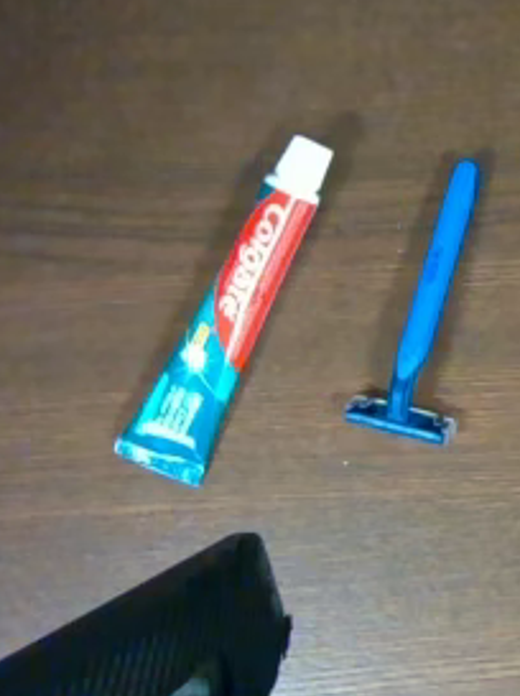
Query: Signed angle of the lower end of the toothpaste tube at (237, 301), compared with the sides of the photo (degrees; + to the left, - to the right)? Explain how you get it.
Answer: Ends: lower (152, 474); upper (316, 143)
Result: 26
